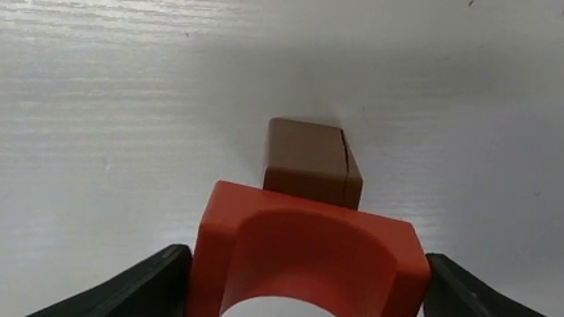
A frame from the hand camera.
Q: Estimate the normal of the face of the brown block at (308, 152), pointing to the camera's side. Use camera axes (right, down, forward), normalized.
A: x=0.13, y=-0.94, z=-0.32
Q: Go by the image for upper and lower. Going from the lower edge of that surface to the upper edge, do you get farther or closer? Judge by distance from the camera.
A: Farther
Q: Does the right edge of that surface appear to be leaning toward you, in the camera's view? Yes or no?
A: No
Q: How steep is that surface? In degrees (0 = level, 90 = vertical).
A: 89°
